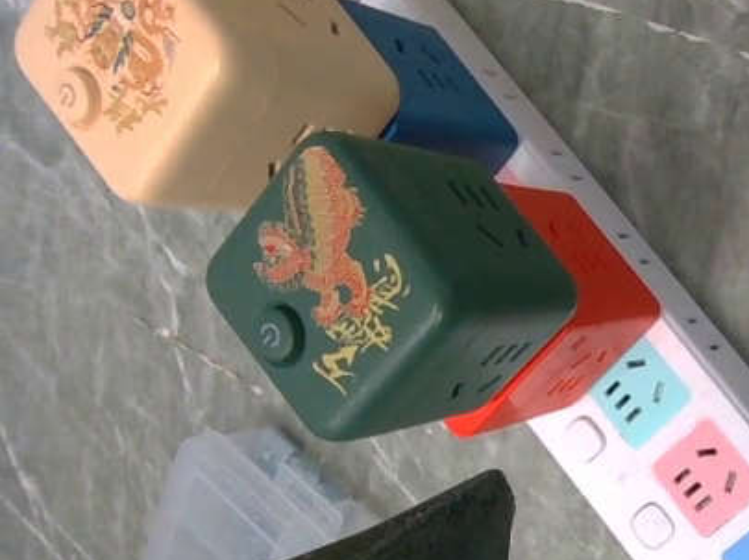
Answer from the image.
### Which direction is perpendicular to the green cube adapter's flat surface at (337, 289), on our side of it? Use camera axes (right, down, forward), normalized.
[-0.67, 0.01, -0.74]

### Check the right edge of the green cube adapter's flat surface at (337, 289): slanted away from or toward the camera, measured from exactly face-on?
toward

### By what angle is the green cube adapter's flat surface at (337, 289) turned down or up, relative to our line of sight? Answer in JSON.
{"direction": "down", "degrees": 2}

